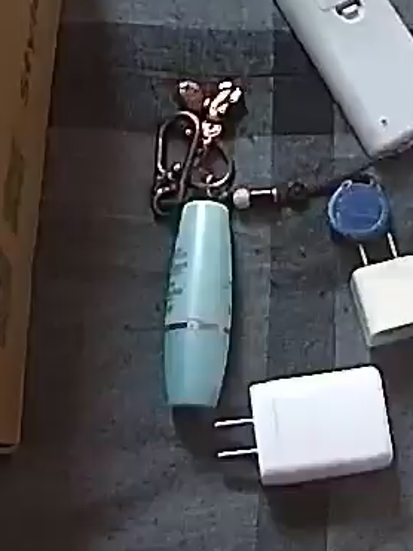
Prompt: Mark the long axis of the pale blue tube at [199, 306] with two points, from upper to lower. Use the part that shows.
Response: [208, 200] and [191, 411]

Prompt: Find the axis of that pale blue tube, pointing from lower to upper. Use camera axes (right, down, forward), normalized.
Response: [0.07, -0.96, 0.28]

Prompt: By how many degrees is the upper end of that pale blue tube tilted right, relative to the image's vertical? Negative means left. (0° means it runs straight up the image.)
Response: 5

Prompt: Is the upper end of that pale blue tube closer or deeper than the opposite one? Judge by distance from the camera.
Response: deeper

